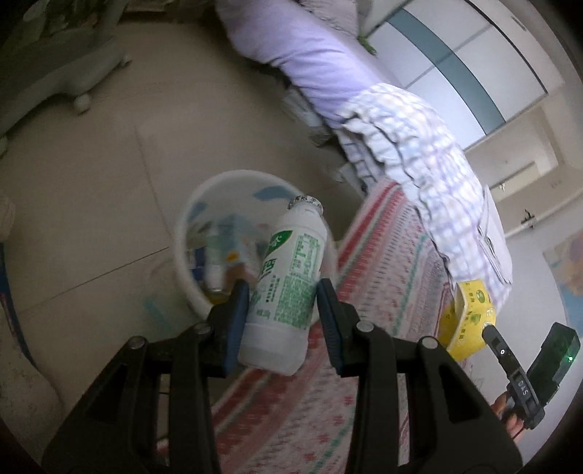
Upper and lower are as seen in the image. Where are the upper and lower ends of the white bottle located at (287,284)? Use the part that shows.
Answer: (307,196) and (266,370)
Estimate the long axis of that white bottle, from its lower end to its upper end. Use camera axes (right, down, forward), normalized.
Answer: (0.20, -0.83, 0.52)
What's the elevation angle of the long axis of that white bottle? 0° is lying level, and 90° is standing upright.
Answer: 0°
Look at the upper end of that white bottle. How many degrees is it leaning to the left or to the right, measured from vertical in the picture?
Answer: to the right by 13°
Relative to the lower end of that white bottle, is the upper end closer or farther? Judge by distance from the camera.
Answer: farther
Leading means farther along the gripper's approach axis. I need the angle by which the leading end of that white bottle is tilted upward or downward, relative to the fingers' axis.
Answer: upward by 41°
